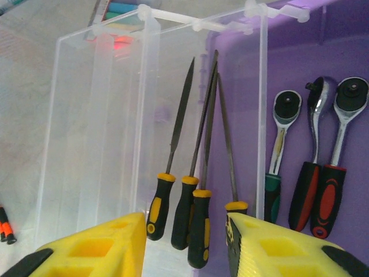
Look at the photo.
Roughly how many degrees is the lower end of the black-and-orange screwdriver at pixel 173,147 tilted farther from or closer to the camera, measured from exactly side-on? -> Closer by 5 degrees.
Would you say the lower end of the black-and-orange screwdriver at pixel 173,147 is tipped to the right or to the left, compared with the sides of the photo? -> Left.
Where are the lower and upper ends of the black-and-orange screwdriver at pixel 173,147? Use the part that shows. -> 152,240 and 194,57
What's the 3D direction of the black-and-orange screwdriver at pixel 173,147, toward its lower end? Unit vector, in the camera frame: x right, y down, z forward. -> (-0.22, 0.97, -0.12)
